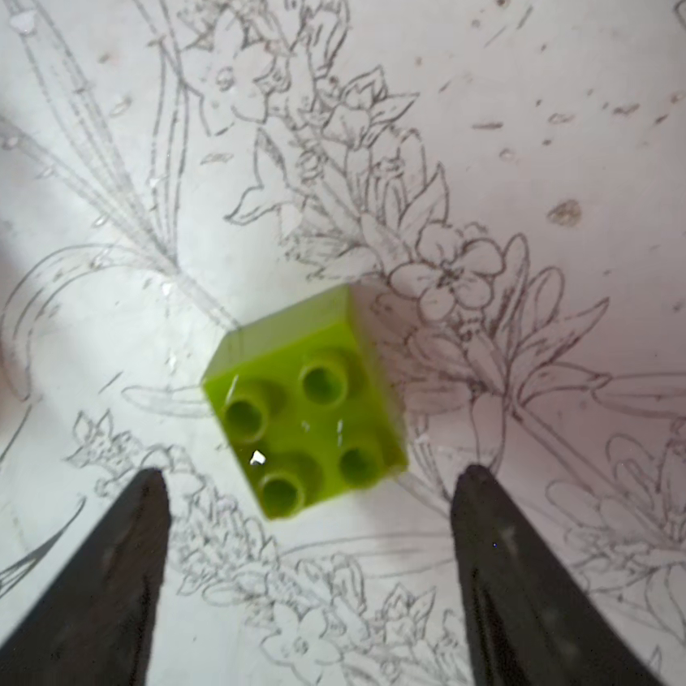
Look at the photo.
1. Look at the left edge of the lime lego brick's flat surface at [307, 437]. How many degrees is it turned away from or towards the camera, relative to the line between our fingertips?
away by 5°
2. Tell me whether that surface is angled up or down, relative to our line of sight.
down
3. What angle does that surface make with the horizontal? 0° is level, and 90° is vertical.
2°
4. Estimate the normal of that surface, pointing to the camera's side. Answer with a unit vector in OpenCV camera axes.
x=-0.04, y=0.40, z=-0.92
